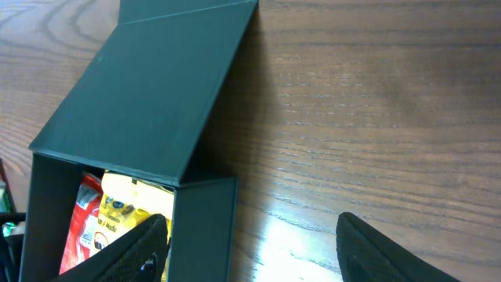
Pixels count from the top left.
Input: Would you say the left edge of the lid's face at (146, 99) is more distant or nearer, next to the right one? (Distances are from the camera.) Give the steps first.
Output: Normal (right, down, forward): x=-0.34, y=-0.48, z=-0.81
Result: More distant
